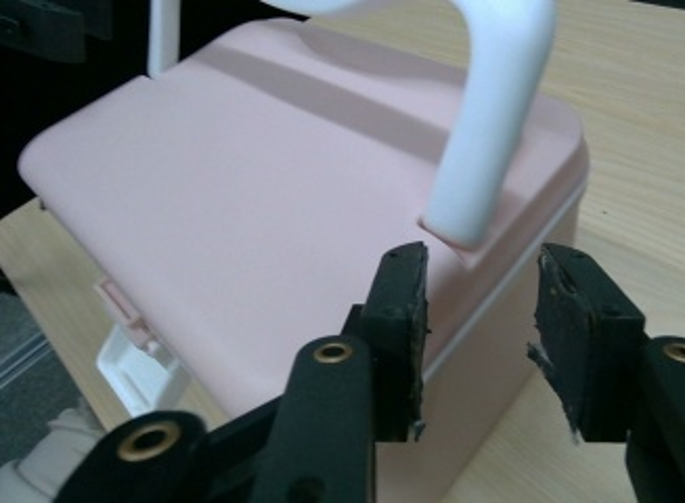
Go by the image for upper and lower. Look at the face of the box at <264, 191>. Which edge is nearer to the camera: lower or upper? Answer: Lower.
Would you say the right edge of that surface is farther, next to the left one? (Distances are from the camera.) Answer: No.
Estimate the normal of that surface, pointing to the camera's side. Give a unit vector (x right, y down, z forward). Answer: [-0.29, -0.59, -0.75]
